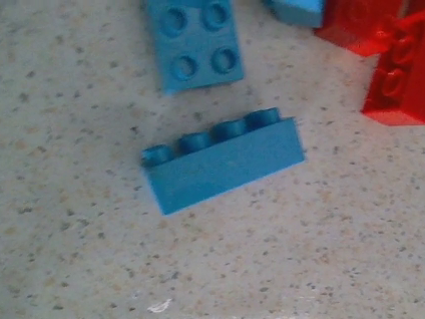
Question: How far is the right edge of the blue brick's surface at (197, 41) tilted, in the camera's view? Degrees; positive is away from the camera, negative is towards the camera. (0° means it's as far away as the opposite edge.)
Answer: 12

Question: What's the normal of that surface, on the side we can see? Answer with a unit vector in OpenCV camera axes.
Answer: [0.23, 0.05, -0.97]

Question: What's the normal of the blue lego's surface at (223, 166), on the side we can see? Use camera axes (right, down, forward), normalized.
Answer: [0.22, 0.02, -0.97]

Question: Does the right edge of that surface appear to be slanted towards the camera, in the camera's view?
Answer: No.

